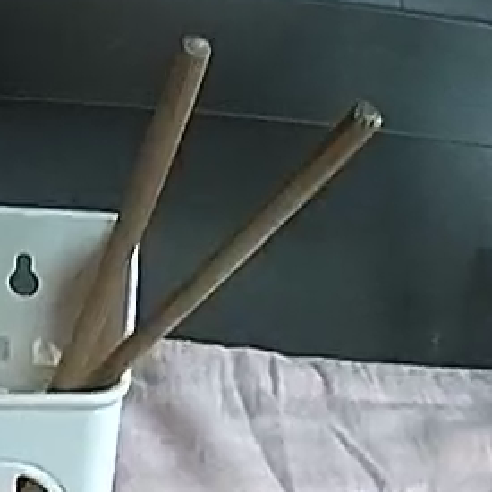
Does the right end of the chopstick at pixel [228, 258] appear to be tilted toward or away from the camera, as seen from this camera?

toward

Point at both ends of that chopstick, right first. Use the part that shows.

[379, 110] and [72, 403]

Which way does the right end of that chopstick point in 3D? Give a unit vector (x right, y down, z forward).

[0.63, -0.58, -0.51]

